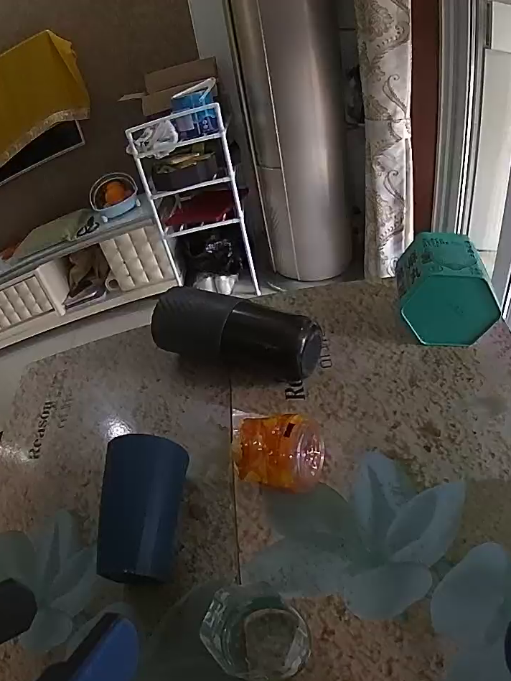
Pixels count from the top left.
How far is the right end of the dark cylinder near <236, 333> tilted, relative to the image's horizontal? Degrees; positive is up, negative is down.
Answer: -16
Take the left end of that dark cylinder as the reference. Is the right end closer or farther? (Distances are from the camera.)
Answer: closer
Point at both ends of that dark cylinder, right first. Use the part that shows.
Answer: <318, 358> and <153, 311>
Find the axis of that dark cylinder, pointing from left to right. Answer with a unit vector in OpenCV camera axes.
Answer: x=0.88, y=0.27, z=-0.39
